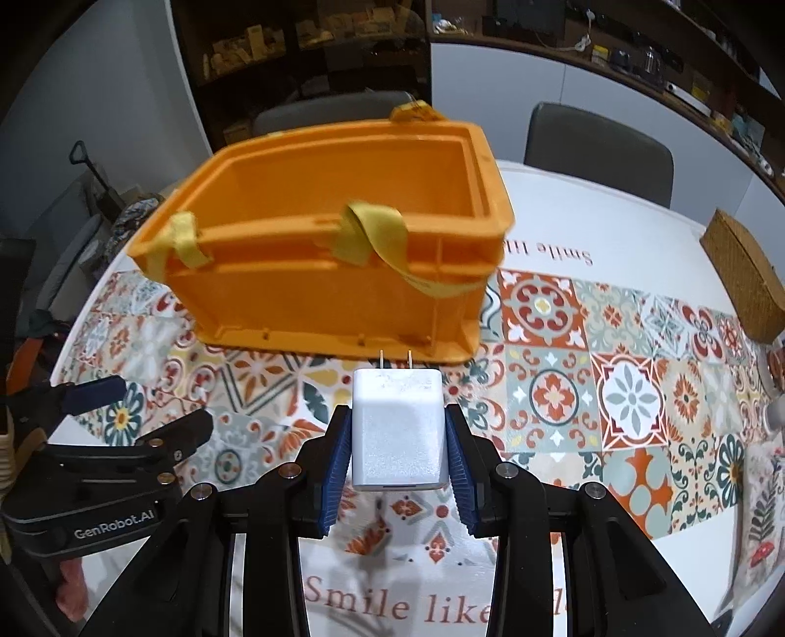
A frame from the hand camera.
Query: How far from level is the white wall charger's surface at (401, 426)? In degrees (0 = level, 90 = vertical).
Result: 10°
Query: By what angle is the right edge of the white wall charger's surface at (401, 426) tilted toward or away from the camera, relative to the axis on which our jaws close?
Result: 2° toward the camera
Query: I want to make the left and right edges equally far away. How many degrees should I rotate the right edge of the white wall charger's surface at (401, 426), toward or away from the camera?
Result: Turn it 1° away from the camera
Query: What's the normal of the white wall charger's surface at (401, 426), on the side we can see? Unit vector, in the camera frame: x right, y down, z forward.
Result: (-0.04, -0.44, -0.89)
